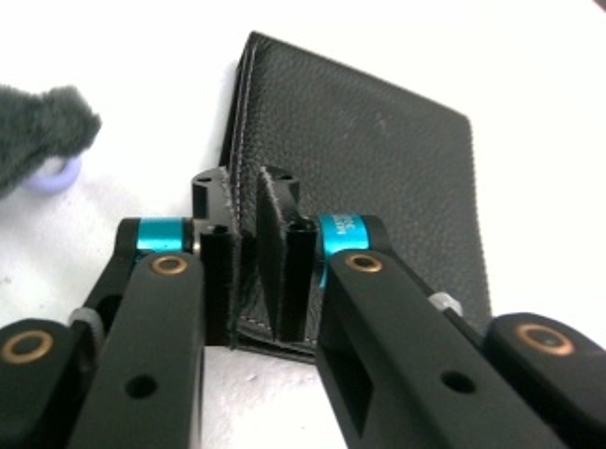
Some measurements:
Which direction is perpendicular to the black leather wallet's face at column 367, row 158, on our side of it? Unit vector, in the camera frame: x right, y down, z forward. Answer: [0.47, -0.31, -0.83]
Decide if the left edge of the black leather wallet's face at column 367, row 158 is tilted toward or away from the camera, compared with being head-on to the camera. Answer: Toward.
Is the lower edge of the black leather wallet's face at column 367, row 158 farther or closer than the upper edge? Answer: Closer.
